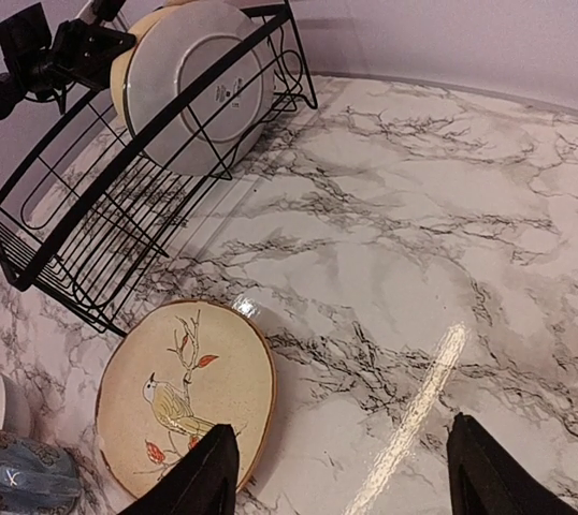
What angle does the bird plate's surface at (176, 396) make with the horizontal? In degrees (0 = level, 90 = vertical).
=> 1 degree
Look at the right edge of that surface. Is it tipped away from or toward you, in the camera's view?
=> toward
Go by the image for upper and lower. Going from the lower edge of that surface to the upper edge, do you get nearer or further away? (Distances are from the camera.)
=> further away
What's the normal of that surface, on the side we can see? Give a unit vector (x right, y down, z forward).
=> (-0.35, -0.52, -0.78)
